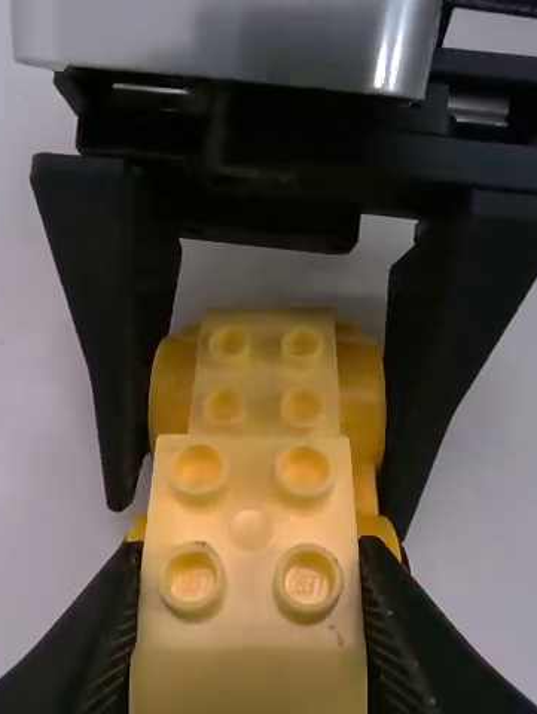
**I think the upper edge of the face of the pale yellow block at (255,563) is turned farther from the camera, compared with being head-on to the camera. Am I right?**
Yes.

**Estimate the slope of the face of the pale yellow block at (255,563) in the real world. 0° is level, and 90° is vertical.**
2°.

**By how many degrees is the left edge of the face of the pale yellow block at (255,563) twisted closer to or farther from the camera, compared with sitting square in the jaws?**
0°.

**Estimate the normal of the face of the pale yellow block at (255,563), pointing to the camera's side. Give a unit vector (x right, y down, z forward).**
(0.01, -0.57, -0.82)

